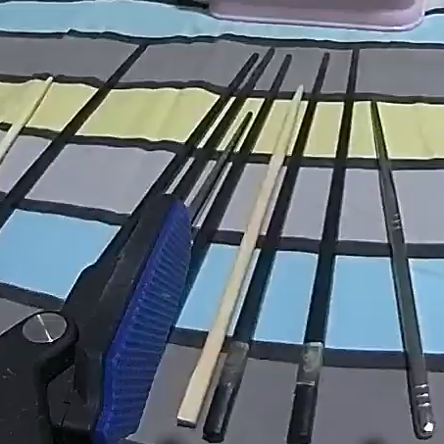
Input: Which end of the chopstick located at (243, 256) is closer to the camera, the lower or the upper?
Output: Lower.
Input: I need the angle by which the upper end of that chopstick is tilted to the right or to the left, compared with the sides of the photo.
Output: Right by 19°.
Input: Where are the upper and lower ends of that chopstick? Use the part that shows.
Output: (303, 86) and (185, 425)
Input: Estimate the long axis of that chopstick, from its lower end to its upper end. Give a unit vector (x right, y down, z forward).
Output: x=0.29, y=-0.73, z=0.62
